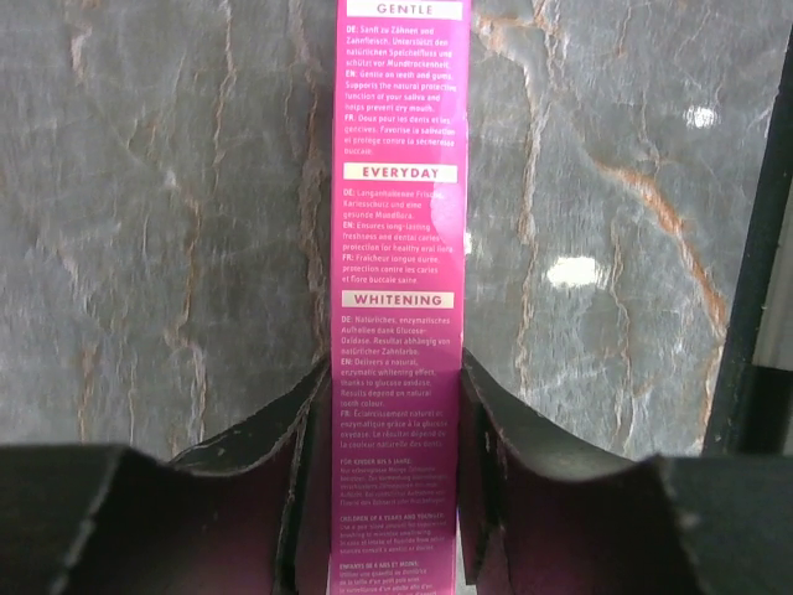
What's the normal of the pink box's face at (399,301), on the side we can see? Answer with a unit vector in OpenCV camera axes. [0.07, 0.03, -1.00]
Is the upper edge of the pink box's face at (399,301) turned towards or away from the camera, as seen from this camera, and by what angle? 2 degrees towards the camera.
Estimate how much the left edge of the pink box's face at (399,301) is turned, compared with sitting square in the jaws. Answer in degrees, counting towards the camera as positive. 5
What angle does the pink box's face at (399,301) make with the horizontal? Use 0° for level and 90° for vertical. 5 degrees.
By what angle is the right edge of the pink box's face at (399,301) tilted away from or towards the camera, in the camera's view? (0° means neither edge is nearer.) 5 degrees away from the camera.
